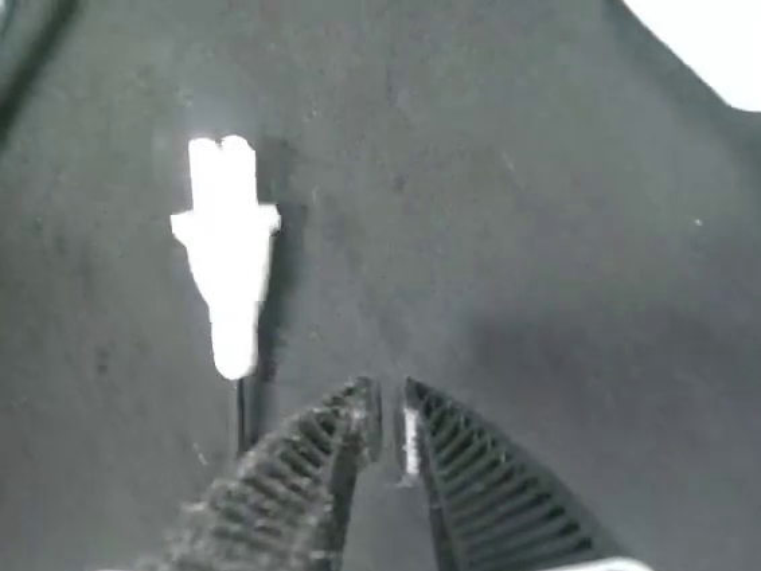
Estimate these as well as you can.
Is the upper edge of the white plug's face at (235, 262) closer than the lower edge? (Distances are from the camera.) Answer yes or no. yes
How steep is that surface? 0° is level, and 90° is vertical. 8 degrees
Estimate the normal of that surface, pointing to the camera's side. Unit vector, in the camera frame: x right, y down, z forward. [0.07, 0.24, -0.97]
